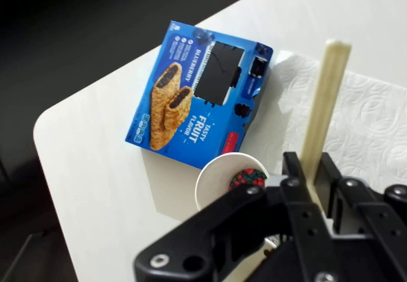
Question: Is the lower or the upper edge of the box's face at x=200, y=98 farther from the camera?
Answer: Upper.

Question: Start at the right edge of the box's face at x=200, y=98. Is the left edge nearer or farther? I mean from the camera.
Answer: Farther.

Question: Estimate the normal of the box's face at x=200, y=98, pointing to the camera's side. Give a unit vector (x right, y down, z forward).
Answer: (-0.33, -0.12, -0.94)

